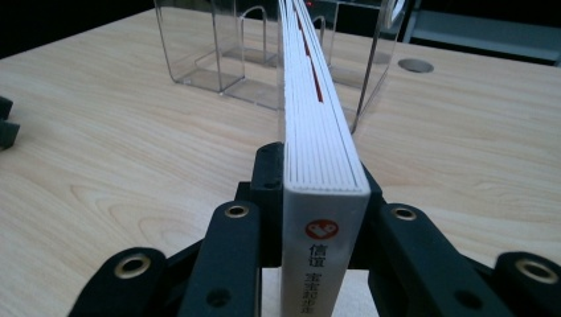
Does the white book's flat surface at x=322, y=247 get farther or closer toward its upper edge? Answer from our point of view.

closer

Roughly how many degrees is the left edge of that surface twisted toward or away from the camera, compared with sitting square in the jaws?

0°

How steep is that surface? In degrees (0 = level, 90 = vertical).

82°

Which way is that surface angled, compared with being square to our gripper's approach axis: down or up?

down

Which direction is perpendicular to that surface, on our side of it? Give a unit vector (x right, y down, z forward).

(0.01, 0.56, -0.83)

